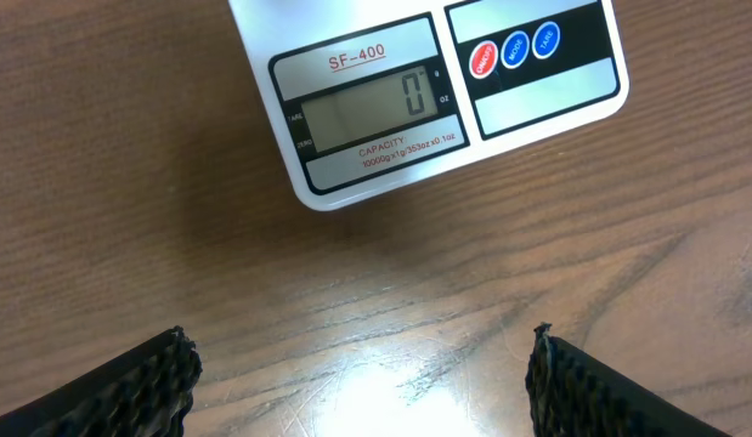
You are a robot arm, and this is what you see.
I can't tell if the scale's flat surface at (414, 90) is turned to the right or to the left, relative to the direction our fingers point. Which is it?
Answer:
Right.
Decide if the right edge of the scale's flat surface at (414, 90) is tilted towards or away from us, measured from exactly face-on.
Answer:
Away.
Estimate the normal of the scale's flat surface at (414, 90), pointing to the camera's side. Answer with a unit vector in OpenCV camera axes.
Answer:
(0.16, 0.08, -0.98)
